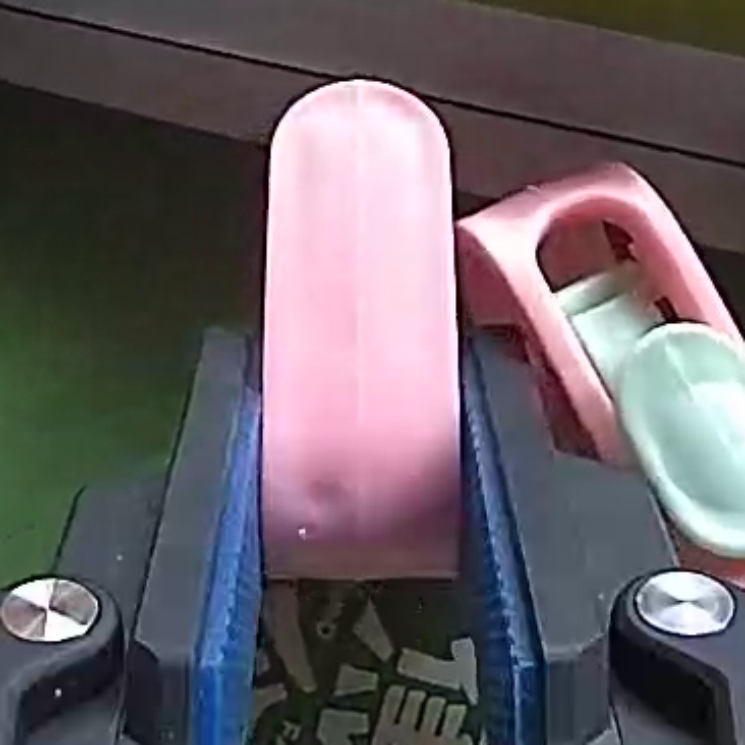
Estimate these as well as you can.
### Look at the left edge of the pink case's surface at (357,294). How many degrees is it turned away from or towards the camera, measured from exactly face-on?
2° away.

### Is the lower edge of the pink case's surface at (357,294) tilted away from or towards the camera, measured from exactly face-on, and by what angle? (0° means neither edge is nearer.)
20° towards.

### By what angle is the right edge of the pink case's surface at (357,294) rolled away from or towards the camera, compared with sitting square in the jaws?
2° towards.

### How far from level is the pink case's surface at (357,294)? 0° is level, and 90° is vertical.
8°.

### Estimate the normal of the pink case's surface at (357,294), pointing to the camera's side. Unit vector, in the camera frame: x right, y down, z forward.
(-0.02, -0.29, -0.96)

